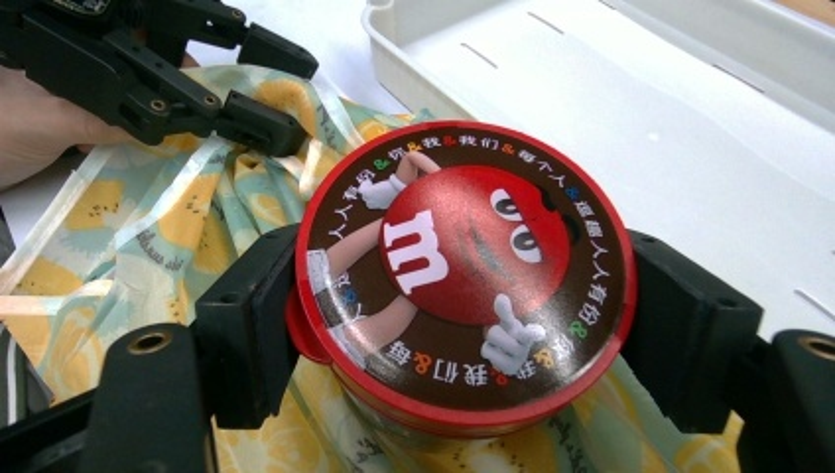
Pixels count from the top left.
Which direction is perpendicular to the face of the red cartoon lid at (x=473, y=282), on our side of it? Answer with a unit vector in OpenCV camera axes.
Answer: x=0.03, y=-0.48, z=-0.88
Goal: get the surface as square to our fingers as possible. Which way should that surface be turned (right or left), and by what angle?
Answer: Turn it left by 2°
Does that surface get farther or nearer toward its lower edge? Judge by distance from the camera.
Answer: Nearer
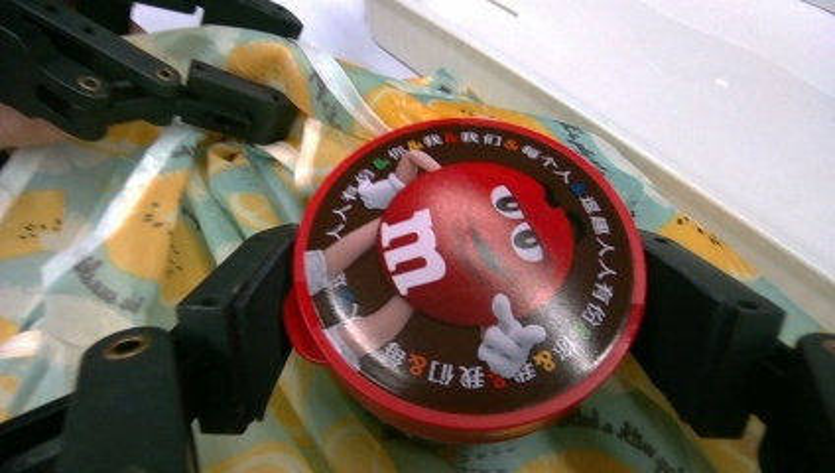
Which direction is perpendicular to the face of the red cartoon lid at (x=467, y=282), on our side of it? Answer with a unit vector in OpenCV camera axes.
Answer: x=-0.08, y=-0.46, z=-0.88
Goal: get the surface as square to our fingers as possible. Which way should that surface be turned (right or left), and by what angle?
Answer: Turn it right by 7°
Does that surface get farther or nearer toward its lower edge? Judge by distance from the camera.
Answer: Nearer
